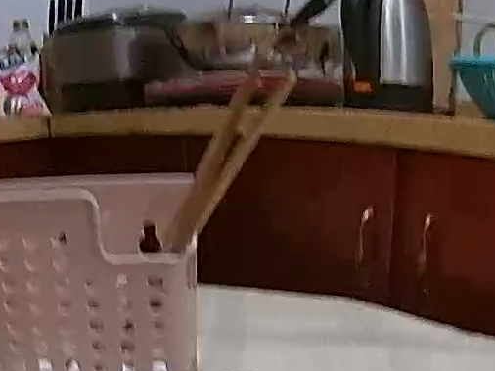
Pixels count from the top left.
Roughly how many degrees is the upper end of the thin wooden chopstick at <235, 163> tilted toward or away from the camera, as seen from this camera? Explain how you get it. Ends: upper <293, 70>; lower <178, 256>
Axis, lower to upper (right, down, forward): (0.48, -0.75, -0.45)
Result: 27° toward
